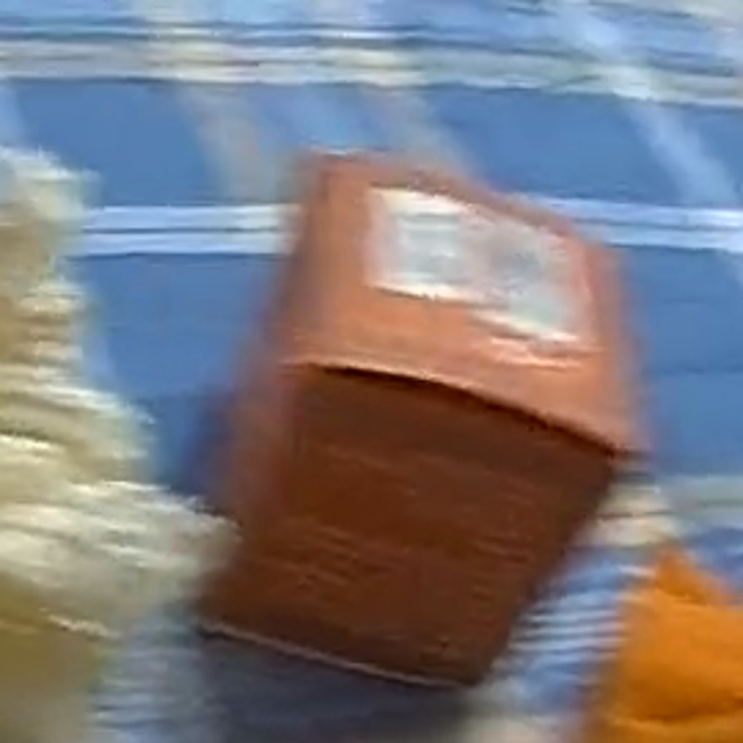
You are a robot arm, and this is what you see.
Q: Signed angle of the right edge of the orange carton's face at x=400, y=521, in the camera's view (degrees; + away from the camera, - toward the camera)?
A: -1
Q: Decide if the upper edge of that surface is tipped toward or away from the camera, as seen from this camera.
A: Toward.
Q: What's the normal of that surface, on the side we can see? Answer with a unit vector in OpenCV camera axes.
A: x=-0.02, y=0.65, z=-0.76
